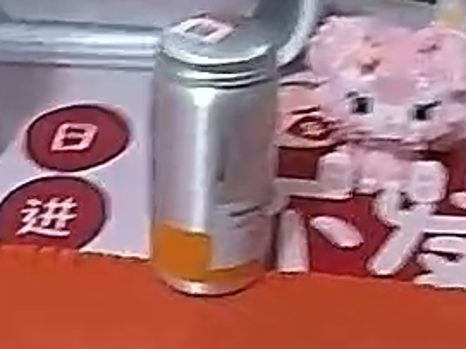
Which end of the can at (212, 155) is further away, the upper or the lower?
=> lower
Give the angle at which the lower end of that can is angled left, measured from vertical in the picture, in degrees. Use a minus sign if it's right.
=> 3
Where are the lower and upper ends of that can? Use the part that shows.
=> (206, 294) and (219, 16)
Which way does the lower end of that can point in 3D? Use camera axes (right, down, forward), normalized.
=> x=-0.05, y=0.88, z=0.47
